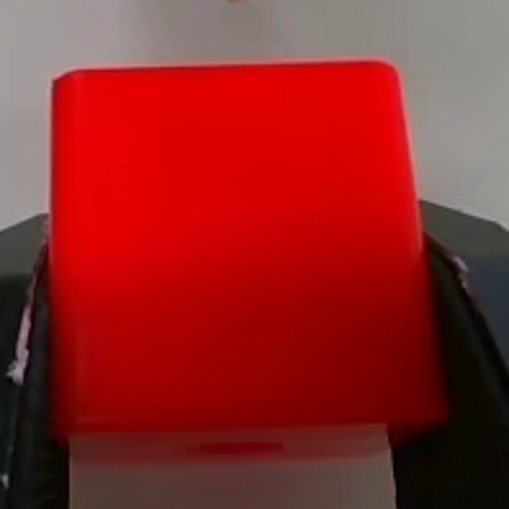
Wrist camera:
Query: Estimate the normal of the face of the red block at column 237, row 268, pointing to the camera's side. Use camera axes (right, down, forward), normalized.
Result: x=0.08, y=-0.27, z=-0.96
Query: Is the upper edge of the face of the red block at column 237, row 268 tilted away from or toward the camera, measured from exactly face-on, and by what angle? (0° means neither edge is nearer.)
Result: Away by 15°
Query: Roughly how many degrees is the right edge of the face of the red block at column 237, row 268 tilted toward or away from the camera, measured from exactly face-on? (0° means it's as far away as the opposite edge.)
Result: Away by 4°
